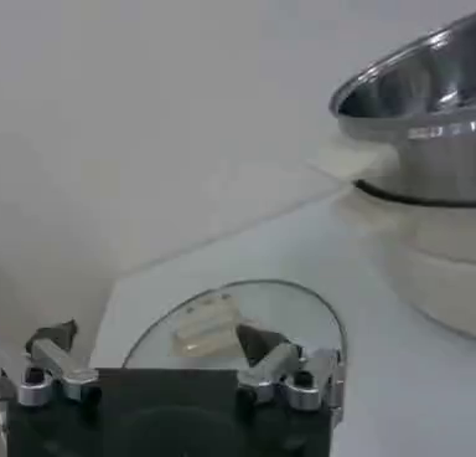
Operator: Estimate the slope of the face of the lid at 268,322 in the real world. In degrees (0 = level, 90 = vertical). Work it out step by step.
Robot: Normal (right, down, forward): [-0.34, -0.83, -0.43]
Up: [-0.37, -0.82, -0.44]
Result: 2°
